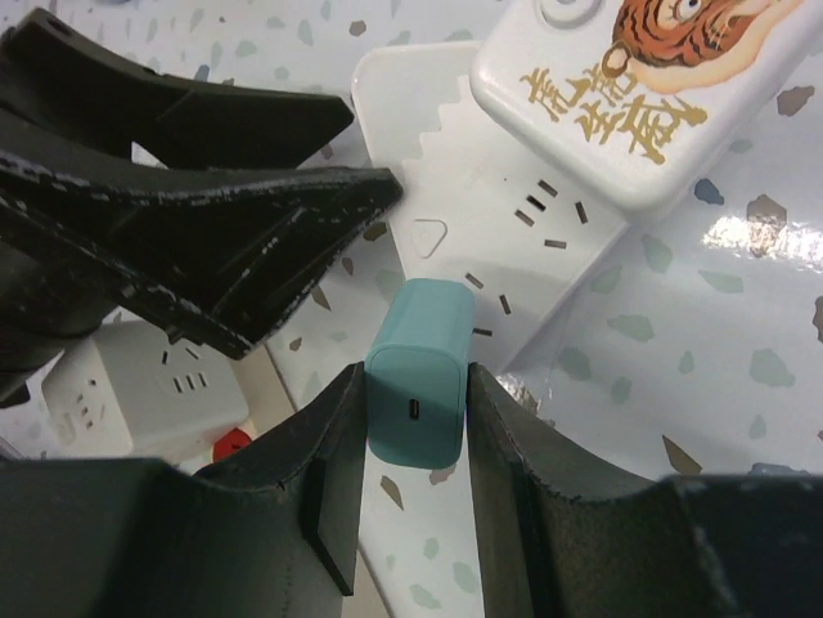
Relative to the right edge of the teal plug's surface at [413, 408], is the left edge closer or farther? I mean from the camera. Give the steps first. Normal (right, down, forward): [-0.17, 0.38, -0.91]
Result: farther
